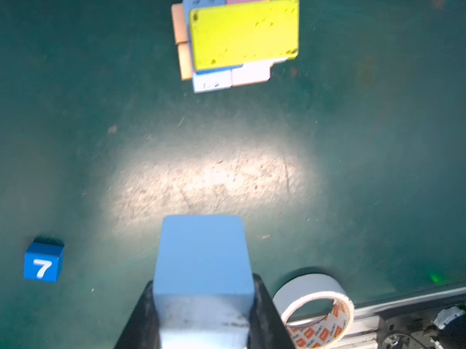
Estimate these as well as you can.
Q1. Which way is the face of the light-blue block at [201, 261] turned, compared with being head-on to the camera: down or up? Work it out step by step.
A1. Normal (right, down, forward): (0.10, -0.79, -0.61)
Result: Up

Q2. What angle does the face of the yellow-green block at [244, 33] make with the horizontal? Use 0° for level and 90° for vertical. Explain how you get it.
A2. Normal (right, down, forward): (0.22, 0.42, -0.88)
Up: (0.22, 0.44, -0.87)
Result: 2°

